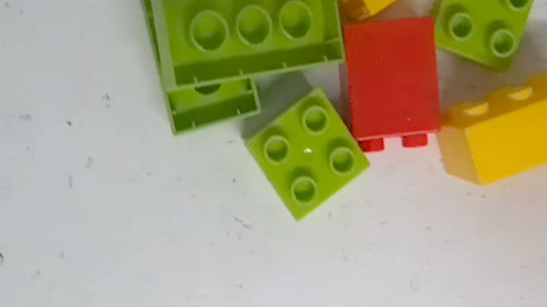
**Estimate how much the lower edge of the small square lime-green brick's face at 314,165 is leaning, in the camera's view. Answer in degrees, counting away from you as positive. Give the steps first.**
Normal (right, down, forward): x=0.10, y=0.10, z=-0.99
Result: 7

